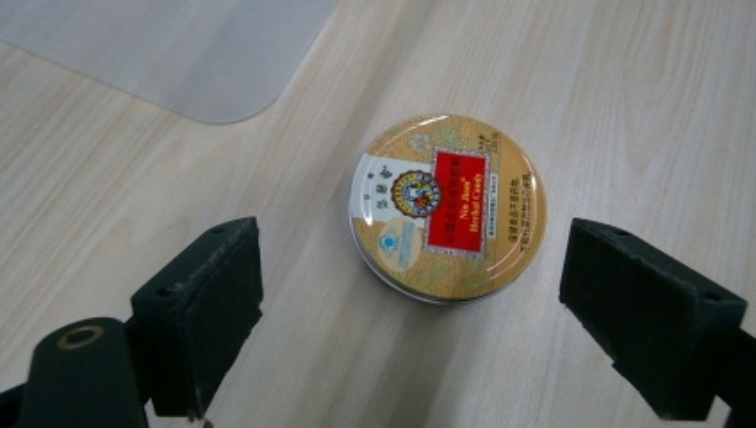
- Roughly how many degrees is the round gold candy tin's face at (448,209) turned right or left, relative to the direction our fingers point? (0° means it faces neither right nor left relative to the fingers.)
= right by 2 degrees
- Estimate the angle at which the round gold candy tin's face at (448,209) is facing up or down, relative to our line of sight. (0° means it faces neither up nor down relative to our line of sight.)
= up by 20 degrees
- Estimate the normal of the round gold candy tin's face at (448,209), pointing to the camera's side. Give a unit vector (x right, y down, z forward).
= x=0.03, y=-0.33, z=-0.94
